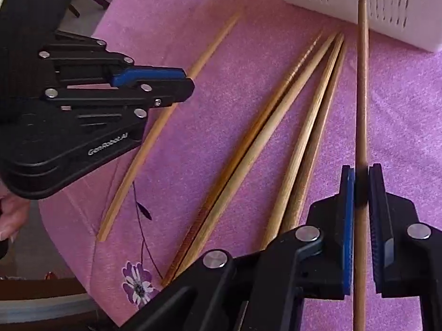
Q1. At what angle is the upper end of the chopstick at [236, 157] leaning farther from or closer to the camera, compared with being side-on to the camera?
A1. 11 degrees closer

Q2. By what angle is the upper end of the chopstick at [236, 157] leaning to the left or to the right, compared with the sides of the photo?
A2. 32 degrees right

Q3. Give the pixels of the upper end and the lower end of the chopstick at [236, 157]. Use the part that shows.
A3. [322, 32] and [165, 285]

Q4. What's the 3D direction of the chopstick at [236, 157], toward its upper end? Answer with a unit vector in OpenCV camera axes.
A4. x=0.53, y=-0.82, z=-0.20

